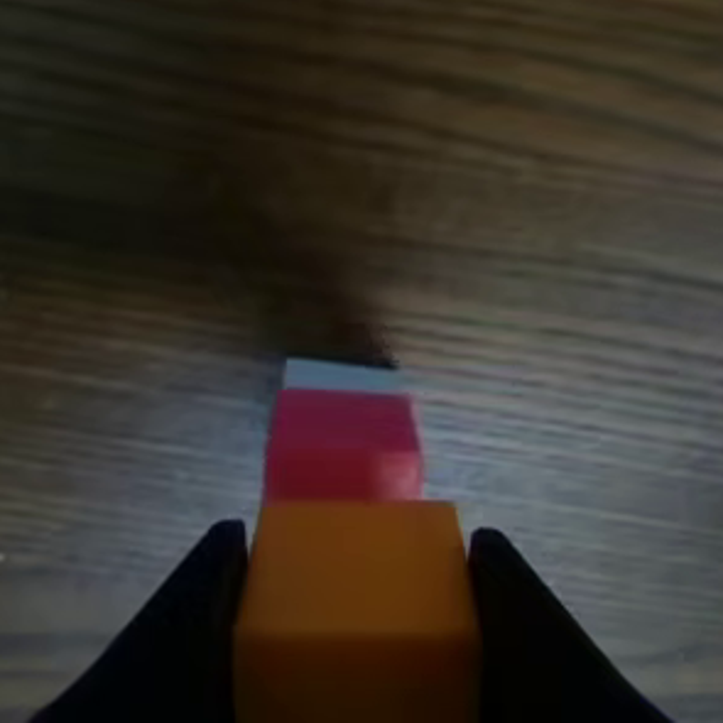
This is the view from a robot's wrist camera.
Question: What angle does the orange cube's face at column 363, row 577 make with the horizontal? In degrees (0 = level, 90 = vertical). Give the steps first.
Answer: Normal (right, down, forward): x=0.04, y=-0.91, z=-0.42
Up: x=0.03, y=0.31, z=-0.95
Result: 83°.

